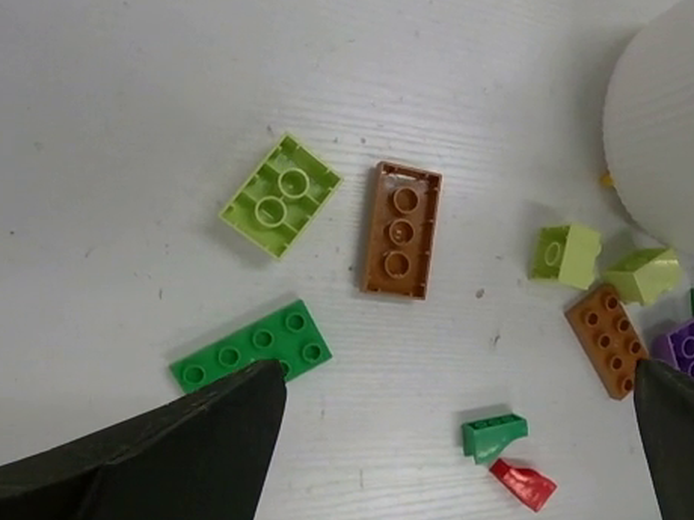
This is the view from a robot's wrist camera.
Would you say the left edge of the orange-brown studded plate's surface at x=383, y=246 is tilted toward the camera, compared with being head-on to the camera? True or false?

True

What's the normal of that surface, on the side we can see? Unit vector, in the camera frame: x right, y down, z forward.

(0.22, -0.03, -0.98)

